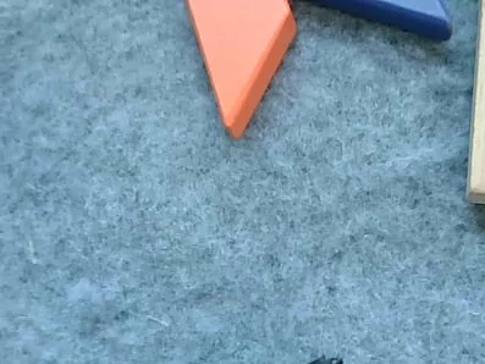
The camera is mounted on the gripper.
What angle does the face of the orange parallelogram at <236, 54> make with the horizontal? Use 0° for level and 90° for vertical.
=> 3 degrees
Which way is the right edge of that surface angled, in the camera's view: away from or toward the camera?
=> toward
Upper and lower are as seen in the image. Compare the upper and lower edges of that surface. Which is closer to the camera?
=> lower
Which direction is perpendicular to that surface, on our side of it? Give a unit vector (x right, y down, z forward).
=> (-0.25, -0.26, -0.93)
